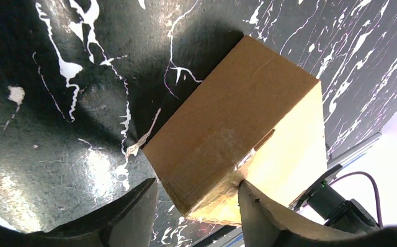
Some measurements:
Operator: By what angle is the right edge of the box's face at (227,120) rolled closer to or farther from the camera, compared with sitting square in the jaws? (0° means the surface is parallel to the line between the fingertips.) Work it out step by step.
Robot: Normal (right, down, forward): (-0.45, -0.35, -0.82)
Line between the fingertips: (1.00, 0.01, 0.00)
Result: closer by 27 degrees
